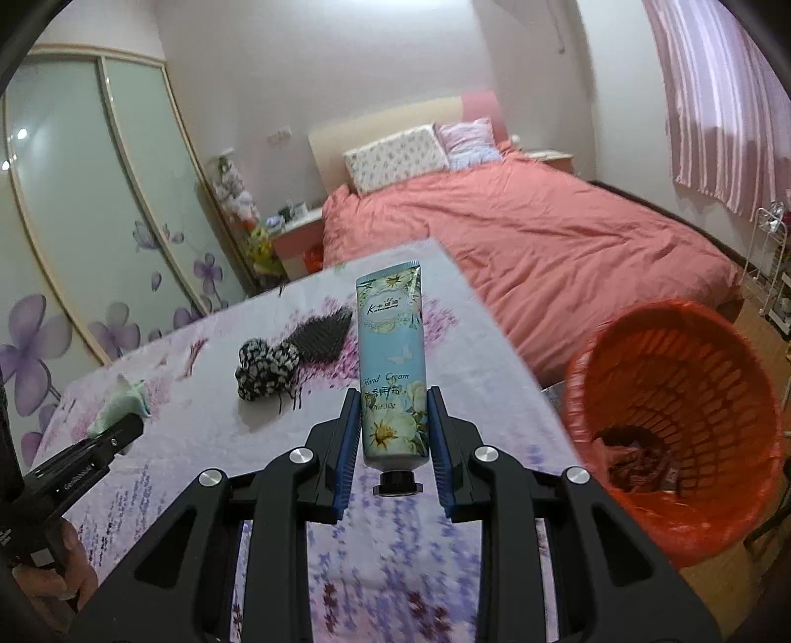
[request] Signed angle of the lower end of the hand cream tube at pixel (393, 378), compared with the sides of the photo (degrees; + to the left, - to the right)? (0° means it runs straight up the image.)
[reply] -2
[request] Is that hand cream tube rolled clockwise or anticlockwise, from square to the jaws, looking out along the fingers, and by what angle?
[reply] 3° anticlockwise
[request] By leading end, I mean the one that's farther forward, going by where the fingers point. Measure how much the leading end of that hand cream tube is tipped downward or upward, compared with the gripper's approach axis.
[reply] 46° up
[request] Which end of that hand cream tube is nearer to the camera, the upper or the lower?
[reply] Lower
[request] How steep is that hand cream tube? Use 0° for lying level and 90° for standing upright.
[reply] 22°
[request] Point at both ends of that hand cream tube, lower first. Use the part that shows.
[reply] (398, 495) and (389, 261)
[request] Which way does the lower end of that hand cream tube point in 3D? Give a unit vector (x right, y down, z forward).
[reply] [0.04, 0.87, -0.50]
